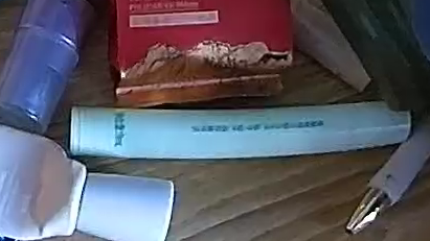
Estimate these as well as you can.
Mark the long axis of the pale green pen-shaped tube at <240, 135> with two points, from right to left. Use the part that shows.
<411, 119> and <68, 134>
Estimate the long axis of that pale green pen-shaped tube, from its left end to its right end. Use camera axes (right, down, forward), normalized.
x=0.98, y=-0.01, z=0.19
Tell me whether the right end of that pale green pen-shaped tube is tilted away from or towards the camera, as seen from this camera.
Away
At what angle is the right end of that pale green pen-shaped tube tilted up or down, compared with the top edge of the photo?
Up by 2°
